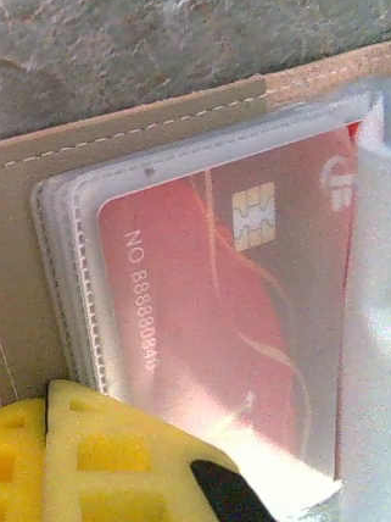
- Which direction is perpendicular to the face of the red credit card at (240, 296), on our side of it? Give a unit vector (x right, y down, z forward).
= [0.54, 0.35, -0.76]
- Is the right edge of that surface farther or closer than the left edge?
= Farther
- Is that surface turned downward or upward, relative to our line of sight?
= Down
